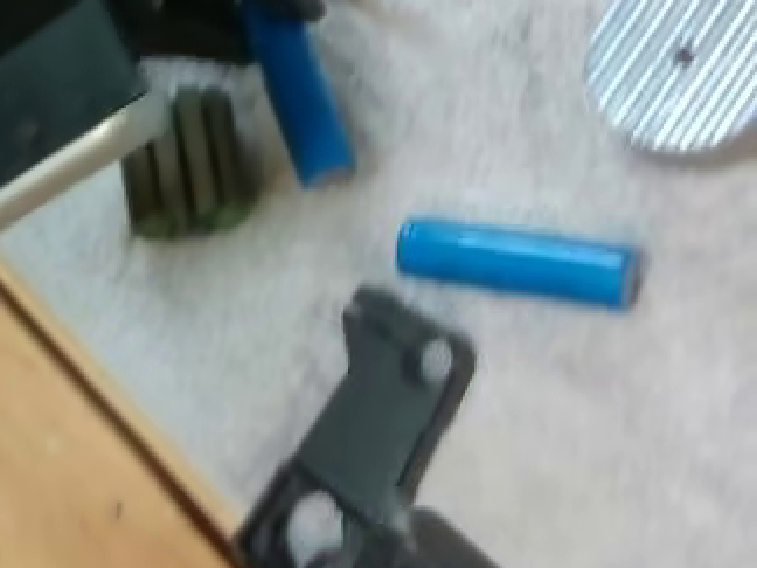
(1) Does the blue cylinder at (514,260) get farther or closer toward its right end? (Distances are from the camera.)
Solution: closer
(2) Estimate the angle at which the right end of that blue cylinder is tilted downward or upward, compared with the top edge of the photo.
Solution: 10° downward
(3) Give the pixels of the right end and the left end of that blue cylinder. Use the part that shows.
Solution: (638,282) and (397,240)
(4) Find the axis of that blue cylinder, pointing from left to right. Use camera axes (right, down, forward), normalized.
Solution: [0.90, 0.18, -0.39]
